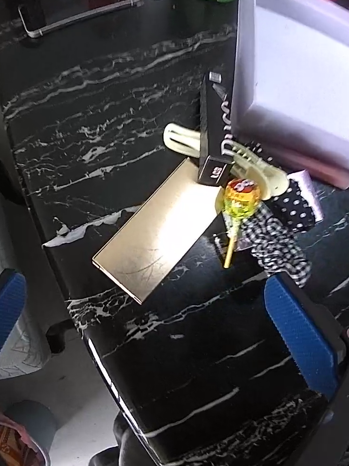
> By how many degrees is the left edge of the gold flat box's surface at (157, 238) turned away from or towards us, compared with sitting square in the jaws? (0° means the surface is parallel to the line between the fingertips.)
3 degrees towards.
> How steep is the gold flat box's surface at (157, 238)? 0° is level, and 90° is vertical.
1 degree.
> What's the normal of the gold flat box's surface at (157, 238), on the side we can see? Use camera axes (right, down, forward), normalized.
x=0.17, y=-0.13, z=-0.98
